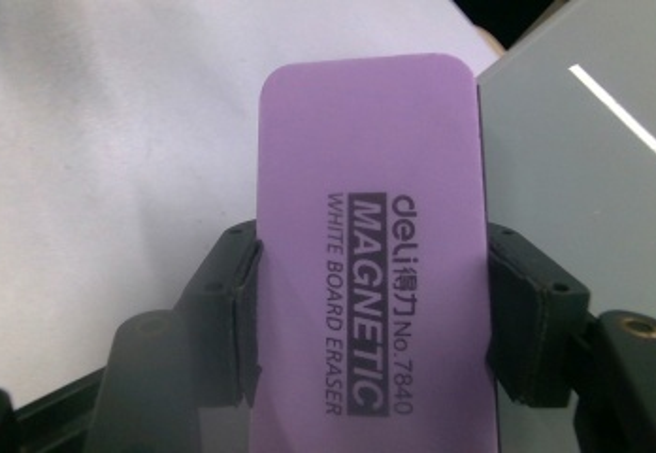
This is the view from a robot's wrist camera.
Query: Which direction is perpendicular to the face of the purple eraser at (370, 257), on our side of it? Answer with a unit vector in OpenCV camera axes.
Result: x=-0.15, y=-0.15, z=-0.98
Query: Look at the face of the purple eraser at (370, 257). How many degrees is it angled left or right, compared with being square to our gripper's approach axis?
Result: Left by 10°.
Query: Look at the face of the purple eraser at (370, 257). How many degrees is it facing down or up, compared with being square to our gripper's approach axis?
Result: Up by 27°.
